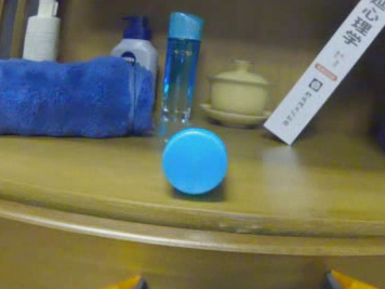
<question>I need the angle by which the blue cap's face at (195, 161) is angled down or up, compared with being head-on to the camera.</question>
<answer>down by 7 degrees</answer>
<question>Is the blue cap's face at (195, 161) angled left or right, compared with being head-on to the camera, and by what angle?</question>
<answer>left by 5 degrees</answer>
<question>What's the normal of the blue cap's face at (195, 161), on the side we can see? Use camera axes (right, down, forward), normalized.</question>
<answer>x=-0.09, y=0.07, z=-0.99</answer>
